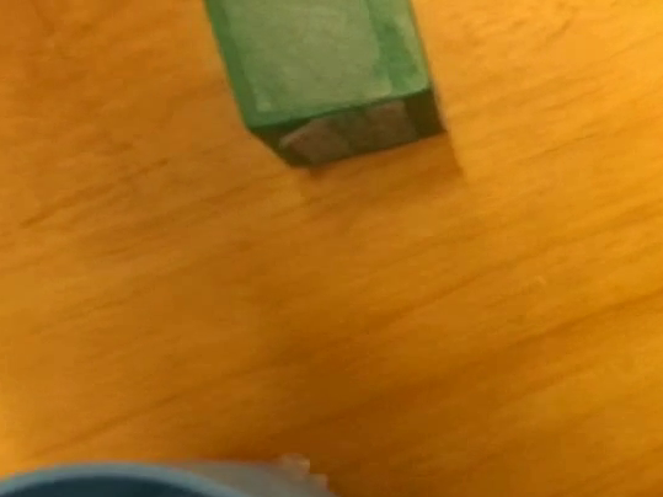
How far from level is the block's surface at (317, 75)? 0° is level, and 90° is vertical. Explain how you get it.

Normal (right, down, forward): (-0.15, -0.02, -0.99)
Up: (-0.17, -0.11, -0.98)
Result: 5°

